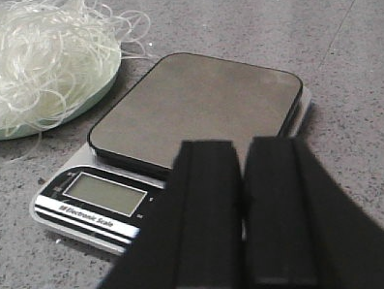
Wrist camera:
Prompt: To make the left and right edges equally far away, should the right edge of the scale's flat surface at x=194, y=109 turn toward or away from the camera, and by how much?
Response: turn it away from the camera by 6°

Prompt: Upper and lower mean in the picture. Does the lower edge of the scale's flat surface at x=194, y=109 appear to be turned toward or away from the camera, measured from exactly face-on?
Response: toward the camera

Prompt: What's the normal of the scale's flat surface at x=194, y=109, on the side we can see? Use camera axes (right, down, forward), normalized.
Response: x=-0.07, y=-0.73, z=-0.68

